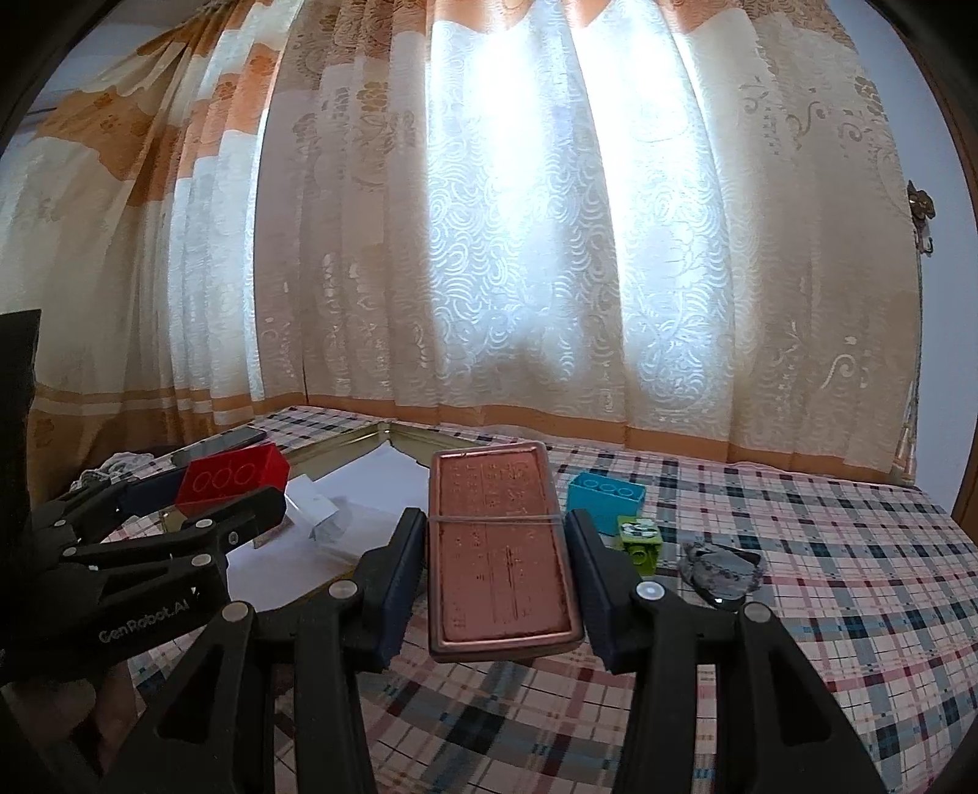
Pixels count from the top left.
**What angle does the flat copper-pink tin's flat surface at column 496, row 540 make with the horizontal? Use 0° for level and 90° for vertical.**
28°.

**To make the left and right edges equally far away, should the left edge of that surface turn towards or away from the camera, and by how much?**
Turn it towards the camera by 2°.

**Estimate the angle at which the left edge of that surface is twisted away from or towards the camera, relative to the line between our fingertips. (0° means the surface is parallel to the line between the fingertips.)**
Away by 3°.

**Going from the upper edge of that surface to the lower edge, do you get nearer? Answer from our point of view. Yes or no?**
Yes.

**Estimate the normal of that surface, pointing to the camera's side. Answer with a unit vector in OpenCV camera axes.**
[-0.05, -0.73, -0.69]

